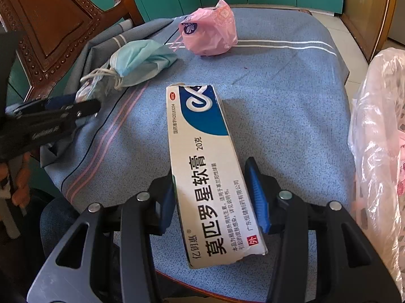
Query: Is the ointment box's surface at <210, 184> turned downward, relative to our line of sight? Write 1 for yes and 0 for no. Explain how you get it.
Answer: Normal (right, down, forward): x=-0.04, y=-0.48, z=-0.88
Result: 0
